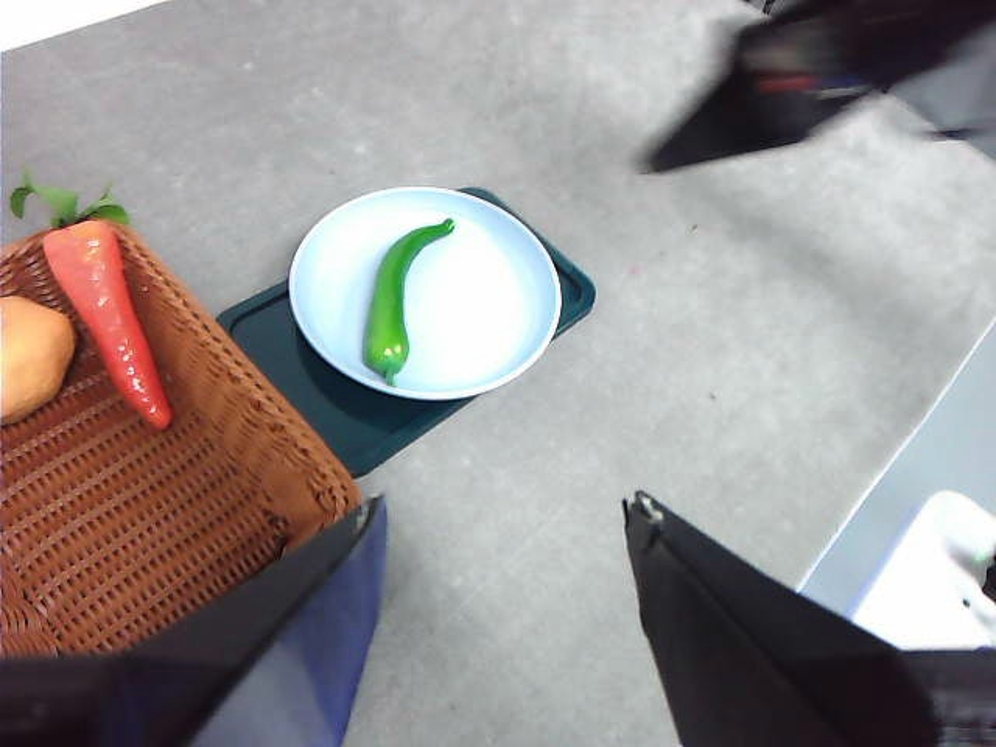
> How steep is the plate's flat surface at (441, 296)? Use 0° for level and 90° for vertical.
1°.
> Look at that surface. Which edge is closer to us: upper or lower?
Lower.
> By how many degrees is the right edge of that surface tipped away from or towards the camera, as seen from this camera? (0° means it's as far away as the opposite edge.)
Away by 5°.
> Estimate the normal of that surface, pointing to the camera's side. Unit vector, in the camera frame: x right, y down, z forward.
(0.14, -0.53, -0.84)
